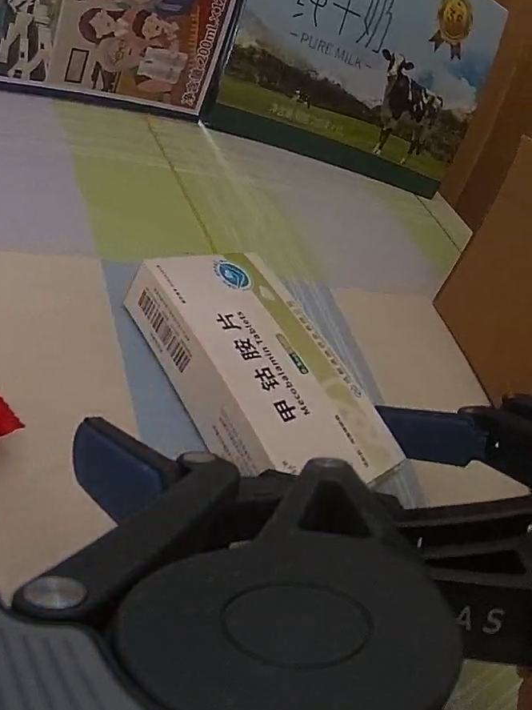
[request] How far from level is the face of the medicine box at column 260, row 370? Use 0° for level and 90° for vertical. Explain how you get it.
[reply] Normal (right, down, forward): (0.43, -0.66, -0.61)
Up: (0.51, -0.65, -0.57)
Result: 5 degrees
